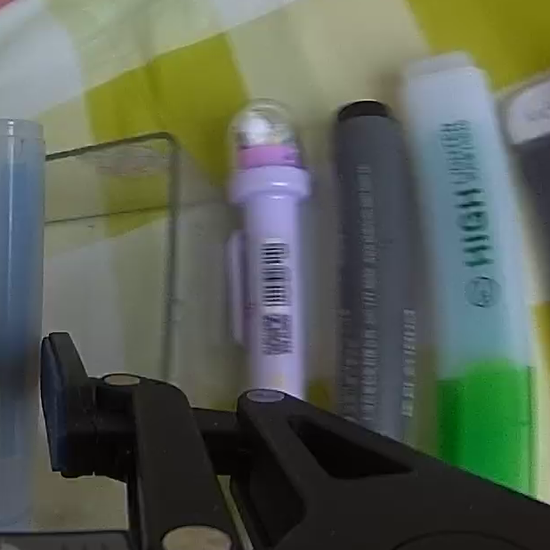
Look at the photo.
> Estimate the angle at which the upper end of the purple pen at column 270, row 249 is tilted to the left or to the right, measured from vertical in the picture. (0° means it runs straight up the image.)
1° left
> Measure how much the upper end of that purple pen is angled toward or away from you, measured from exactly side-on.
12° away
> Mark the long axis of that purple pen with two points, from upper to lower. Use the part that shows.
column 264, row 100 and column 267, row 398
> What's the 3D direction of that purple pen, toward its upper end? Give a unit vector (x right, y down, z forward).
x=-0.01, y=-0.99, z=0.17
